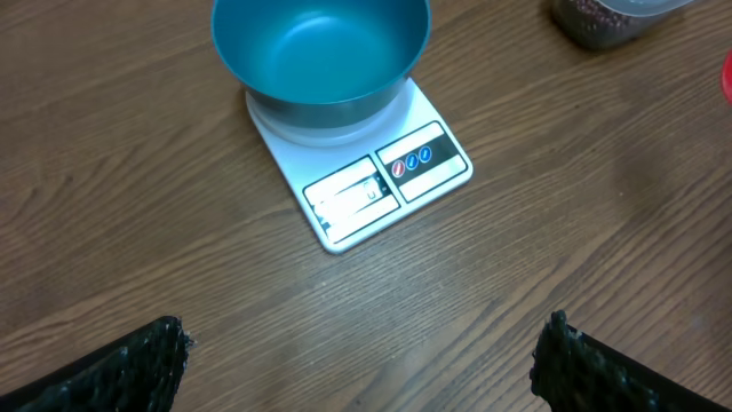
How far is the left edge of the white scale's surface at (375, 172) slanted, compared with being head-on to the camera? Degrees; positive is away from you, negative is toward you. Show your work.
Normal (right, down, forward): x=0.07, y=-0.26, z=-0.96
Result: -6

